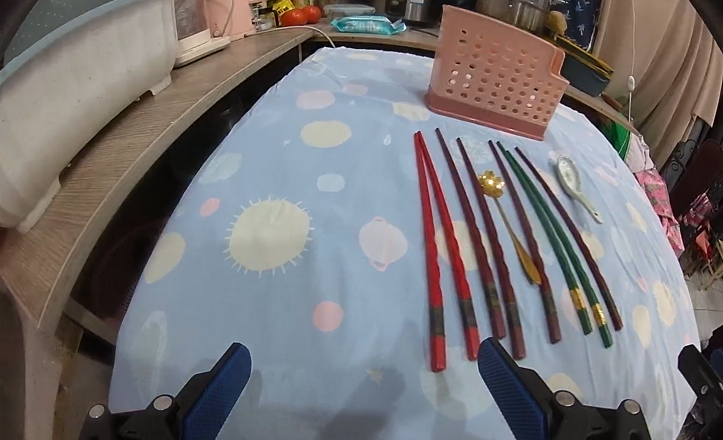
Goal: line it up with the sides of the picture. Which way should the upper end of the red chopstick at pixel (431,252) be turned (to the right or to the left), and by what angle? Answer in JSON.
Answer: {"turn": "right", "degrees": 6}
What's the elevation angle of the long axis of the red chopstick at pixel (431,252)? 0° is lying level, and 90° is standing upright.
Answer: 0°
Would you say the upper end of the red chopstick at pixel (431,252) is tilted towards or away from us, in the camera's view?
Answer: away
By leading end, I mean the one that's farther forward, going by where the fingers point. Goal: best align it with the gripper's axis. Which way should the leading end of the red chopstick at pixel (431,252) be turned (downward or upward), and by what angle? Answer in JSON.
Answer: {"turn": "down", "degrees": 42}
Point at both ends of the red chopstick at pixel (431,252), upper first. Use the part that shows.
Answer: (415,133) and (438,372)
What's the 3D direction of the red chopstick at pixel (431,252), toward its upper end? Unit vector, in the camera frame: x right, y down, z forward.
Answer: [0.06, -0.75, 0.66]
